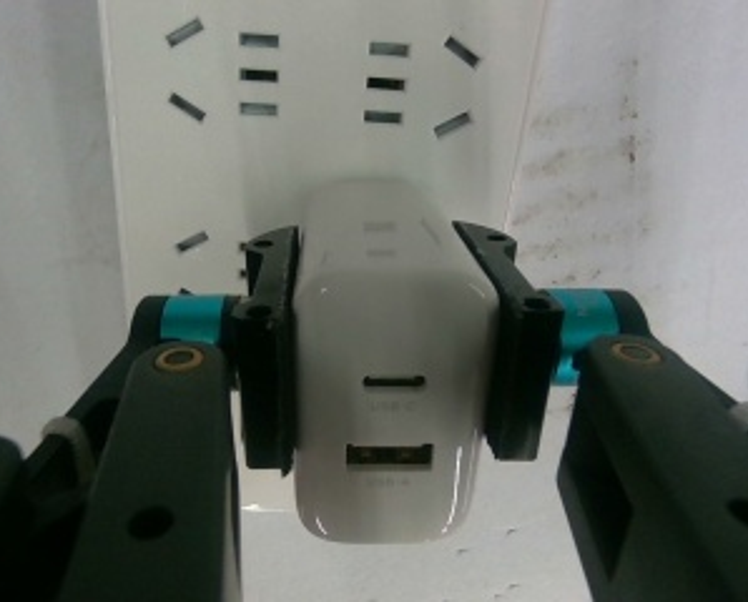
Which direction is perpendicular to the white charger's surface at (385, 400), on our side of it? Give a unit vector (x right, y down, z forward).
x=0.07, y=0.34, z=-0.94
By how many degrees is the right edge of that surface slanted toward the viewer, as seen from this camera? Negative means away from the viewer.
-5
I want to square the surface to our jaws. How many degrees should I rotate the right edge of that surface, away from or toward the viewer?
turn it 1° away from the viewer
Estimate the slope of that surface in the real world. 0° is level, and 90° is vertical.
3°
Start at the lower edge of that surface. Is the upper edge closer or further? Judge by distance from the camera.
closer
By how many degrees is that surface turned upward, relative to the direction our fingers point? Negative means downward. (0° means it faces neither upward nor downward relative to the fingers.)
-2
